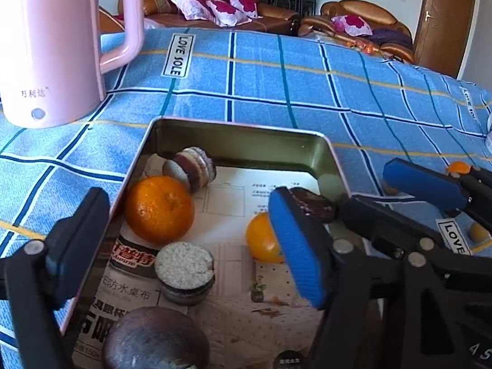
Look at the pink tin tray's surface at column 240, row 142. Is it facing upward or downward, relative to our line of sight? Downward
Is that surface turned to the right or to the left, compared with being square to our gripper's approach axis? To the left
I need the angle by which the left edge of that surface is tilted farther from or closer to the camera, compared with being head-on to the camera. 0 degrees
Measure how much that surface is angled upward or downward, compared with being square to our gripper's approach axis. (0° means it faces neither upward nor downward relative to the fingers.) Downward by 21 degrees
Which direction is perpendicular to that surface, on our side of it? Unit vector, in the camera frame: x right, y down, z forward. (0.01, 0.75, -0.66)
